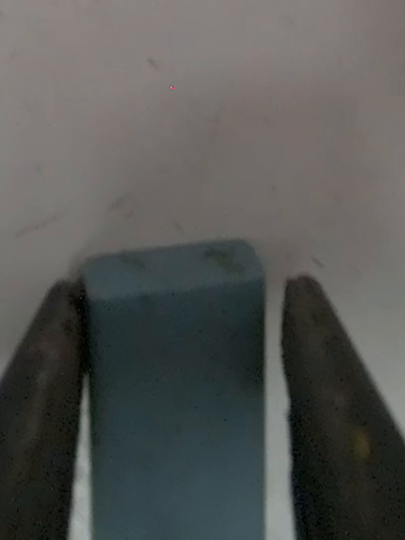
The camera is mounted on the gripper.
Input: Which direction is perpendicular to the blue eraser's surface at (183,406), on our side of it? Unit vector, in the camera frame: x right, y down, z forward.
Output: (0.20, 0.52, -0.83)
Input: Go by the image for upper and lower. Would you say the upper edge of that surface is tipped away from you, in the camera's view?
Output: no
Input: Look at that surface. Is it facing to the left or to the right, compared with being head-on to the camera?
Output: right
